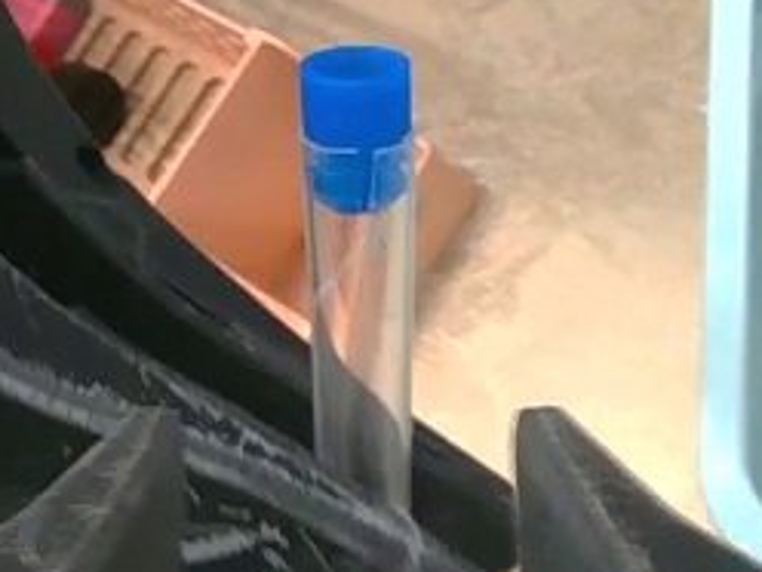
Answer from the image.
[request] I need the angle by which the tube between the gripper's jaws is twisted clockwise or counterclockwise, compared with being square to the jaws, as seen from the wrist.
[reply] 0°
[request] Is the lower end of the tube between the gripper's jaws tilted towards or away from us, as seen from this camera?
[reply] Away from us
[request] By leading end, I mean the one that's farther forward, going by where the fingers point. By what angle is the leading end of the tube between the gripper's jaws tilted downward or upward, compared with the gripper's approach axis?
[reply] Upward by 72°
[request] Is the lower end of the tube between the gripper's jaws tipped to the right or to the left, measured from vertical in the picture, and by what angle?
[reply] To the right by 1°
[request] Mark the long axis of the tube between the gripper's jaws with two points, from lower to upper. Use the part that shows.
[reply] (365, 515) and (359, 47)
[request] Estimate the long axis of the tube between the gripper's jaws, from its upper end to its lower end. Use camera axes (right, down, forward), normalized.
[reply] x=0.00, y=0.84, z=0.54
